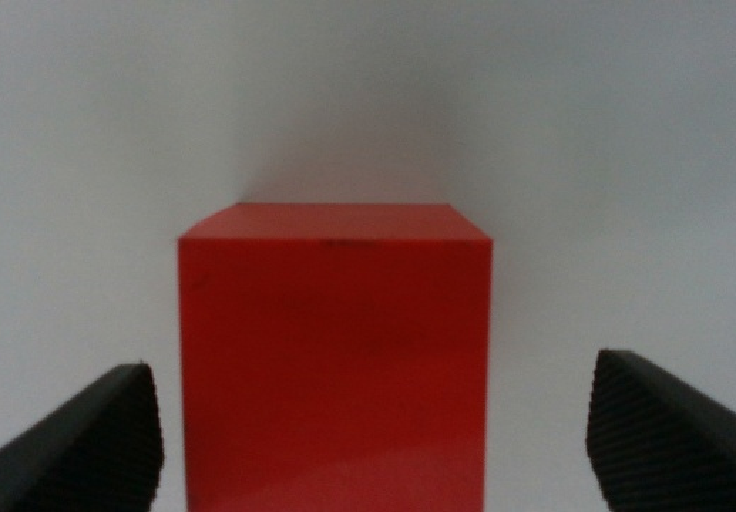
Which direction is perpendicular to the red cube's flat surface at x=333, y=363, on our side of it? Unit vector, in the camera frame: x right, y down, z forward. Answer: (0.07, 0.15, -0.99)
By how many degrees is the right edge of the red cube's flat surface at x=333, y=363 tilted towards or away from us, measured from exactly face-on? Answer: 1 deg away
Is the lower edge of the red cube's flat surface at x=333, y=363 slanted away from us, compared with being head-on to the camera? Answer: yep
